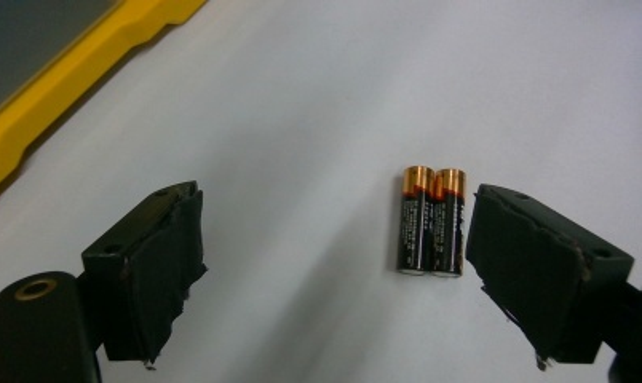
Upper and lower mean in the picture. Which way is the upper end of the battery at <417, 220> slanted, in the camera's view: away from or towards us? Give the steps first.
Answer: Ends: upper <418, 166>; lower <415, 274>
Axis, lower to upper (right, down, forward): x=0.09, y=-0.96, z=0.25
Result: Away from us
